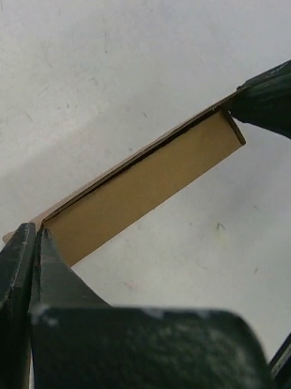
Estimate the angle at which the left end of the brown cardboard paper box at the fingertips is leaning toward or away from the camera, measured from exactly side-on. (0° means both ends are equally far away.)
31° toward
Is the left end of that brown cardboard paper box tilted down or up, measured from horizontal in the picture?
Down
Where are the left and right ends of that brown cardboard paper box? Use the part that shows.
(48, 245) and (244, 116)
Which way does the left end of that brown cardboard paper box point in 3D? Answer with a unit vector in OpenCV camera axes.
[-0.73, 0.50, -0.47]
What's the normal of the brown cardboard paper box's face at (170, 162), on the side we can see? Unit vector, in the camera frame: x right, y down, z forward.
[0.48, -0.07, -0.87]
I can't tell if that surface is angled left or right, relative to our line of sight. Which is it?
Right
